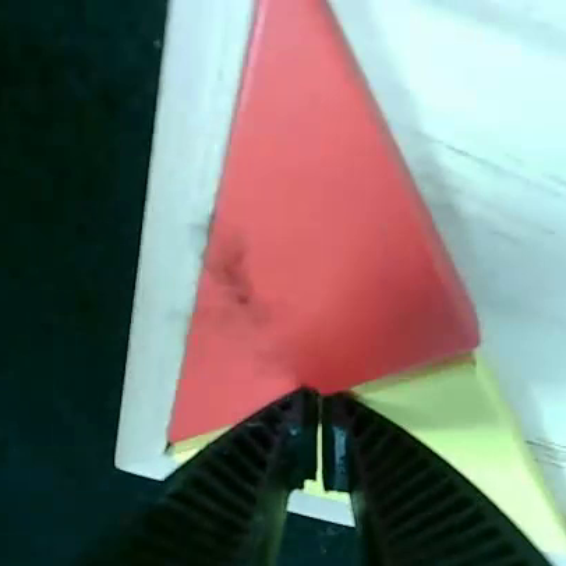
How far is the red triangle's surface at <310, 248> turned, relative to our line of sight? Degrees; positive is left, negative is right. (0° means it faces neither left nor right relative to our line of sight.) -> 9
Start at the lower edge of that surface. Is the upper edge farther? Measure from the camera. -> No
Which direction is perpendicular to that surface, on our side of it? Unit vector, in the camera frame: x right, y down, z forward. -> x=-0.17, y=0.58, z=-0.80
